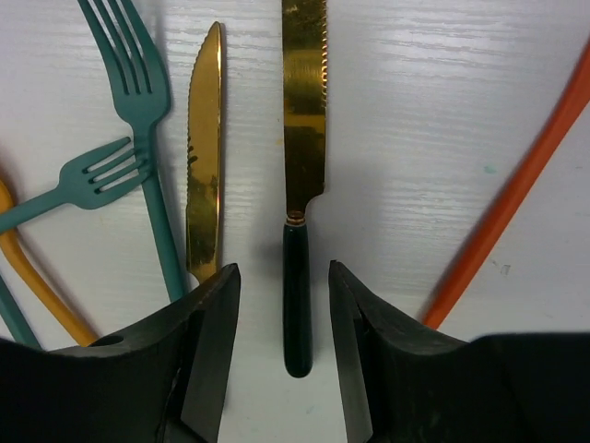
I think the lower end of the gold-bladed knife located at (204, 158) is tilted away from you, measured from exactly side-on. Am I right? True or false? True.
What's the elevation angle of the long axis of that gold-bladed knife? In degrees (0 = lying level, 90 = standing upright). 1 degree.
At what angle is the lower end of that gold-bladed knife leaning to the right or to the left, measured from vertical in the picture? 2 degrees left.
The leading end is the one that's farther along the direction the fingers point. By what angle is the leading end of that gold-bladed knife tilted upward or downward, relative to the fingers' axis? 62 degrees up.
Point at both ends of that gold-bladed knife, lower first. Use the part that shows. (201, 282) and (209, 21)
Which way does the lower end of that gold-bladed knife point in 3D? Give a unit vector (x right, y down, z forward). [-0.12, 0.92, 0.37]
